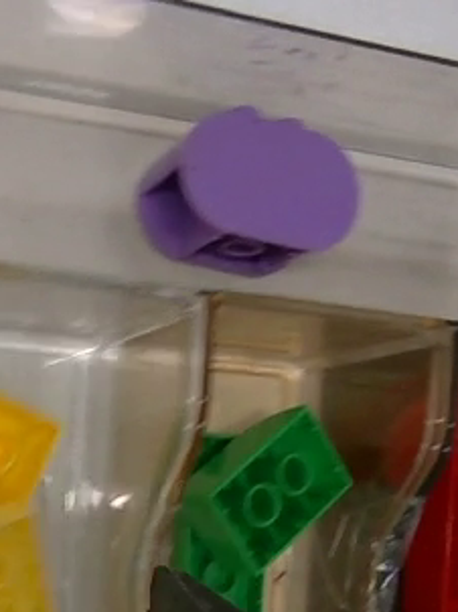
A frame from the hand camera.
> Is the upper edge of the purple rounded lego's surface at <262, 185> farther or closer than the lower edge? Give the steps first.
Normal (right, down, forward): x=0.50, y=-0.25, z=-0.83
Result: farther
